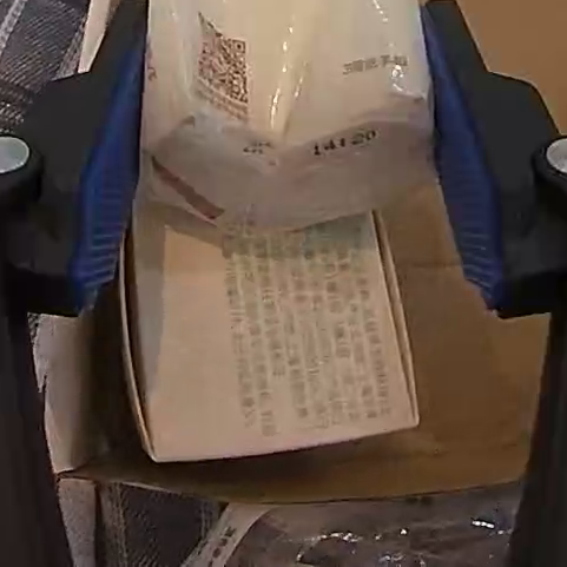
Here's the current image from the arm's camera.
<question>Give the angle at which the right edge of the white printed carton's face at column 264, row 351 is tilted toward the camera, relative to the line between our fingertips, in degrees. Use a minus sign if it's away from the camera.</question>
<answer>-12</answer>
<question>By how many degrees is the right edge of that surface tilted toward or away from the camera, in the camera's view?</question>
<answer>11° away</answer>
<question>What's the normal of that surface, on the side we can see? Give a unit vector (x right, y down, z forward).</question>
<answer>x=0.21, y=-0.15, z=-0.97</answer>
